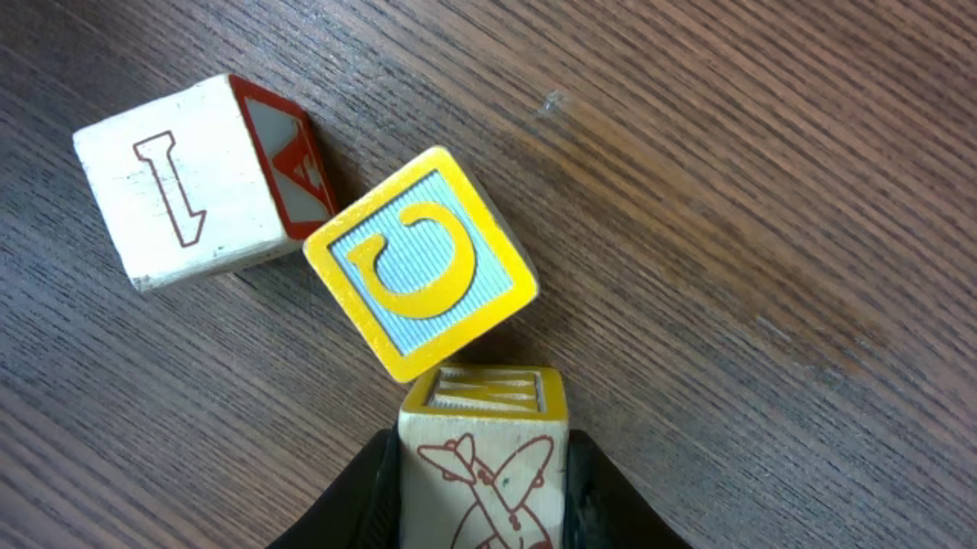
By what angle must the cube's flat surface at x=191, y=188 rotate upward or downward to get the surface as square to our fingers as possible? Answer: turn it 17° downward
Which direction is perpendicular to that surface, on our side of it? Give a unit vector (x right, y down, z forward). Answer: (-0.06, 0.13, -0.99)
